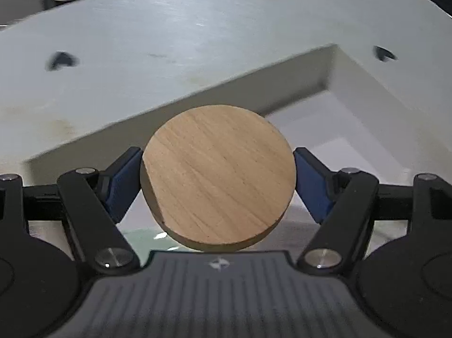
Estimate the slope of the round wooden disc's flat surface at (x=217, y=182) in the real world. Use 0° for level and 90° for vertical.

5°.

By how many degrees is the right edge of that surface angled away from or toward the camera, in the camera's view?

1° away from the camera.

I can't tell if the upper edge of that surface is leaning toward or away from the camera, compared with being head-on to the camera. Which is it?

Away from the camera.

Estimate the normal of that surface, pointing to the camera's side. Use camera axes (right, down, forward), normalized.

x=0.04, y=-0.44, z=-0.90

